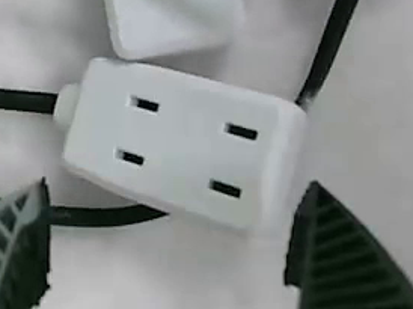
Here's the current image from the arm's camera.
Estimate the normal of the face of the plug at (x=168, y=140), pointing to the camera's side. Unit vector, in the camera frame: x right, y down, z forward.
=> (-0.27, 0.01, -0.96)
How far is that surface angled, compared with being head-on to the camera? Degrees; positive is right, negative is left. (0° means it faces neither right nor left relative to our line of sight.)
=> -19
